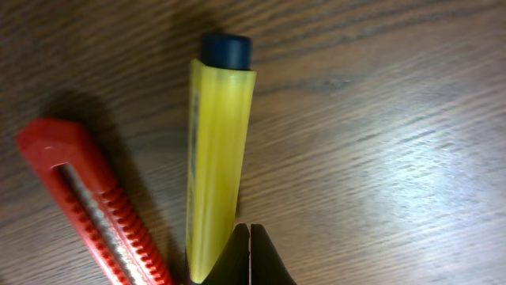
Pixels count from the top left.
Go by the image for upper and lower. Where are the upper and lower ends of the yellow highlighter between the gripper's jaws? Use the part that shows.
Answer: x=226, y=34 and x=206, y=284
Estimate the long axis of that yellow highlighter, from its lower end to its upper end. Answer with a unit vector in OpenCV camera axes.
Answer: [0.12, -0.93, -0.35]
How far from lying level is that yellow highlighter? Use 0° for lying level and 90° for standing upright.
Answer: 1 degree.
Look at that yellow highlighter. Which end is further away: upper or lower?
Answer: Lower.
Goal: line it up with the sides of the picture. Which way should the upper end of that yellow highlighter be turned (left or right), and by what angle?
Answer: Turn it left by 5 degrees.
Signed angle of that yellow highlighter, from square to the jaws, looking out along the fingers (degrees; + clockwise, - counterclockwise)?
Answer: 7
